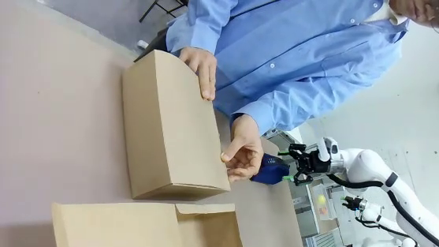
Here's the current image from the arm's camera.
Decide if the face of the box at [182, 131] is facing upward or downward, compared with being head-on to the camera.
Up.
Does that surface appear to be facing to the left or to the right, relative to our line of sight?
Right.
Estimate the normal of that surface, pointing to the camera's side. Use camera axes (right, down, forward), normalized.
[0.84, -0.34, -0.42]
